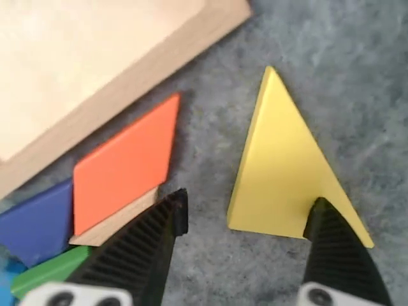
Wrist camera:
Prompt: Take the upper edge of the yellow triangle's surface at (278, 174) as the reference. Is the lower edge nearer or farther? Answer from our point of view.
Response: Farther.

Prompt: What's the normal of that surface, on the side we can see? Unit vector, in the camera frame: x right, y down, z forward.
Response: [0.02, 0.45, -0.89]

